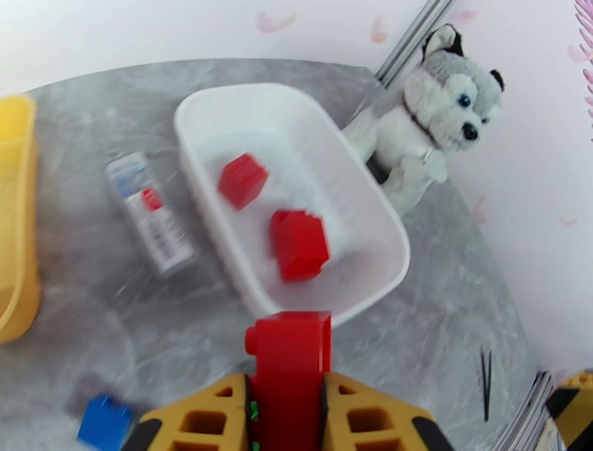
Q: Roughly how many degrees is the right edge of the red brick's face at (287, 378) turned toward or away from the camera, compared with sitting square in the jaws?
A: 8° toward the camera
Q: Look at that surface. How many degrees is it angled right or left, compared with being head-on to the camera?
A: 8° left
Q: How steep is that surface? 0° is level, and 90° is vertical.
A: 32°
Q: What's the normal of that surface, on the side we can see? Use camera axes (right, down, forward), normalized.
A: [-0.10, -0.25, -0.96]
